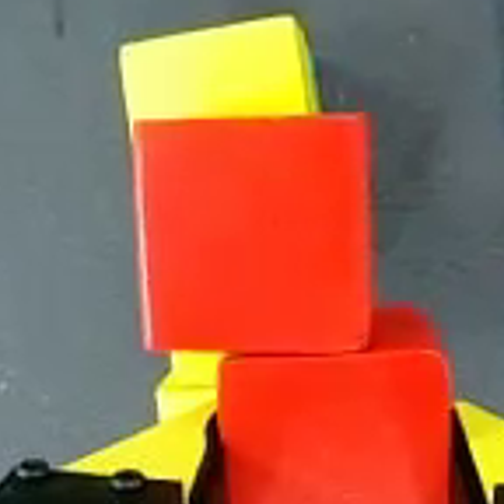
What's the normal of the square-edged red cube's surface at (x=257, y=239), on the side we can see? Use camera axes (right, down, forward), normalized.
(-0.13, 0.20, -0.97)
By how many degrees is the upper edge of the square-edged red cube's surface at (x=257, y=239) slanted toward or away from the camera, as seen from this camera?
Toward the camera by 11°
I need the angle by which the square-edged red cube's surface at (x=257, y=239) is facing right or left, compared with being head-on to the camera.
Left by 7°
